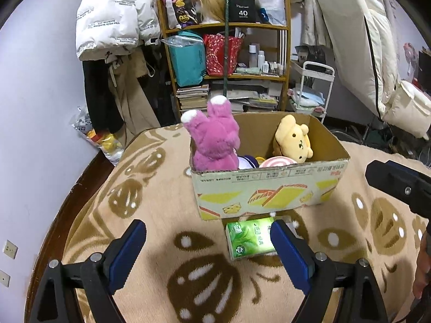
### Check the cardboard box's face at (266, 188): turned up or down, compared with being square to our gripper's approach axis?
Down

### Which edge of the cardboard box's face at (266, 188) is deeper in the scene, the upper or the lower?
The lower edge

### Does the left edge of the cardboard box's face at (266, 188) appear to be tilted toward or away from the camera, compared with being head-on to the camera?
Toward the camera

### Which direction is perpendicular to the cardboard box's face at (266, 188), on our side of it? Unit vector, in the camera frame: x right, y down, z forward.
[0.08, 0.66, -0.74]

